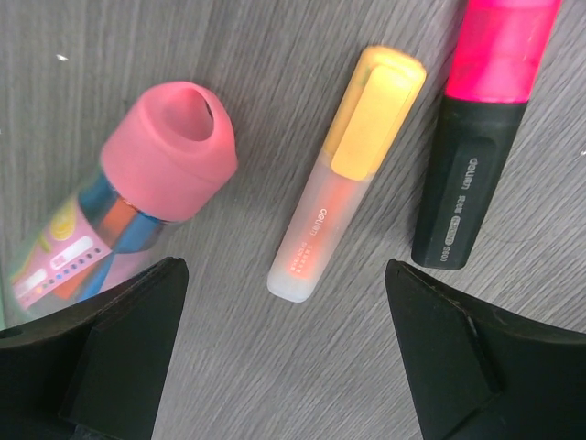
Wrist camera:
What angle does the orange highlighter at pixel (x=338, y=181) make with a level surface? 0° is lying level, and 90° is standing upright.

2 degrees

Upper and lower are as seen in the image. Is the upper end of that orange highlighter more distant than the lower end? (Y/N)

N

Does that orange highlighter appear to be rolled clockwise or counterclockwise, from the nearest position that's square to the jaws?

Clockwise

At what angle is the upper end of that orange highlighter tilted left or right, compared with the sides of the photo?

Right by 25 degrees

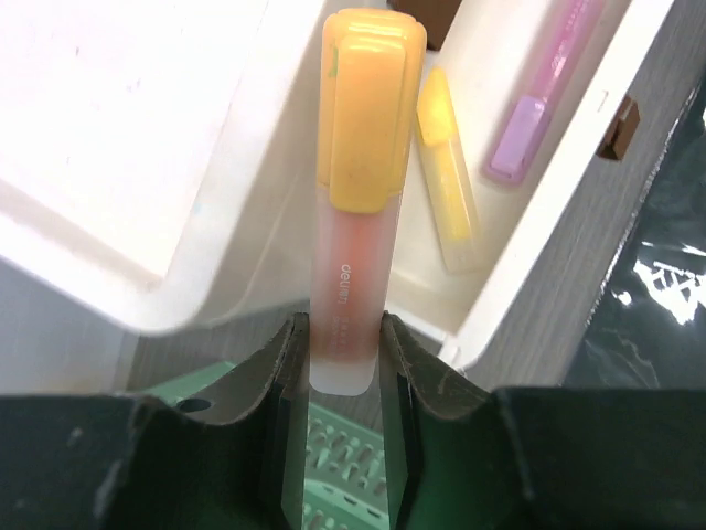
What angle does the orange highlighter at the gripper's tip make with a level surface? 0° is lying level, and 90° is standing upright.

25 degrees

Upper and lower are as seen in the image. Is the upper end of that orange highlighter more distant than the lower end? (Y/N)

N

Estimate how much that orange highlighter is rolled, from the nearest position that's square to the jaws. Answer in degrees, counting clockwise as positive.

5

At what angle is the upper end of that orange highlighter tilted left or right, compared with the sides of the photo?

Right by 6 degrees

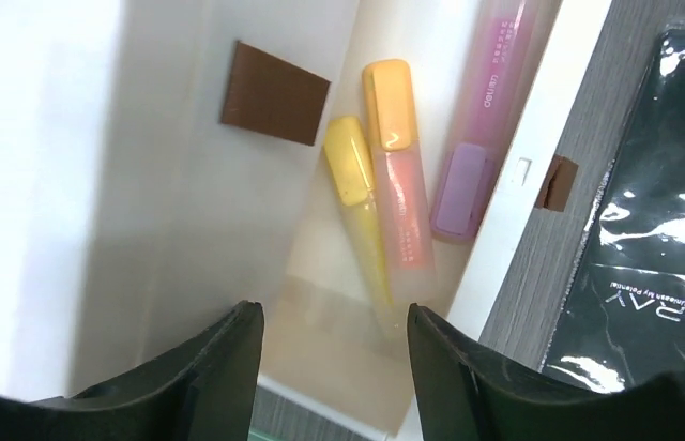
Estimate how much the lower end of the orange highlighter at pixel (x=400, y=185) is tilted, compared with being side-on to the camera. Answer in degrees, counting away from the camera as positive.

6

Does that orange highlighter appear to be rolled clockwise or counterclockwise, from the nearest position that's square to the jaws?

Counterclockwise

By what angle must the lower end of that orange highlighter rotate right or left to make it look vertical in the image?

Turn it left by 7 degrees

